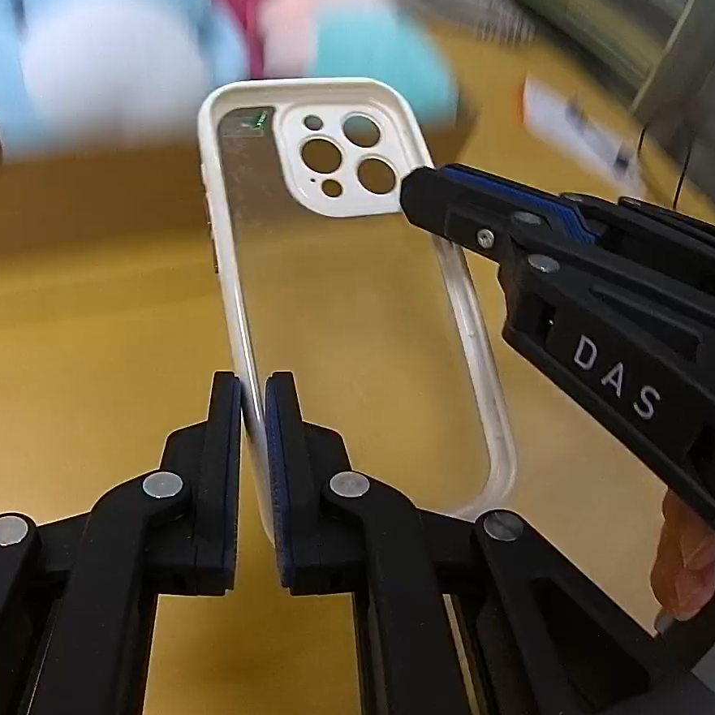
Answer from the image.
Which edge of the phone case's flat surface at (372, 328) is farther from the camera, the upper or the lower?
upper
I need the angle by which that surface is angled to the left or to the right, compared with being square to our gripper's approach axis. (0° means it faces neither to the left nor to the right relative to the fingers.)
8 degrees right
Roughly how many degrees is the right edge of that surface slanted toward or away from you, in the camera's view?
21 degrees away
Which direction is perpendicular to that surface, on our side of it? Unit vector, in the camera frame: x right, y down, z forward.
(0.33, -0.23, -0.92)
